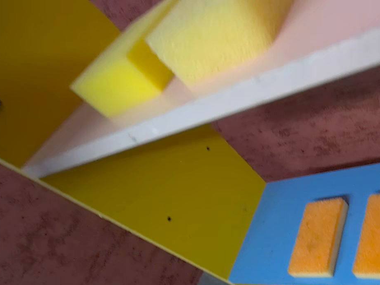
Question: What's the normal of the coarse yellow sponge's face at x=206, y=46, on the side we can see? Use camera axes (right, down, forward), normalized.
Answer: x=-0.44, y=0.72, z=-0.54

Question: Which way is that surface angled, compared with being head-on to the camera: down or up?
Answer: Down

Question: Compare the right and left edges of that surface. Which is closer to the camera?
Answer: Right

